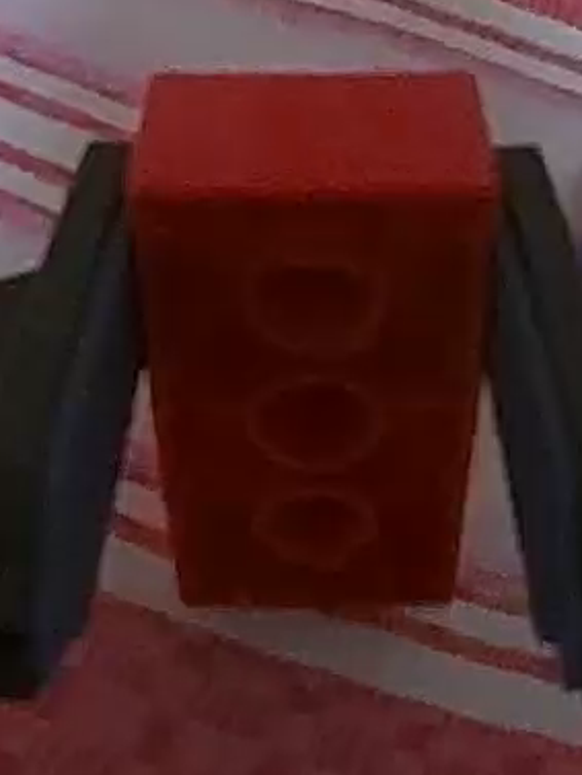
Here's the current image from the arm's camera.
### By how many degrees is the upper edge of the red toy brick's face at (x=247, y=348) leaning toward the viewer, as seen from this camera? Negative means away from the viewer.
40

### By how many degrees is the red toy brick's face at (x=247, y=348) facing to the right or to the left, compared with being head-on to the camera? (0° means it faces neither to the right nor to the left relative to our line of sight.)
2° left

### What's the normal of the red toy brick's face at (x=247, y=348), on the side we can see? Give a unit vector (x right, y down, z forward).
[0.00, 0.67, -0.75]

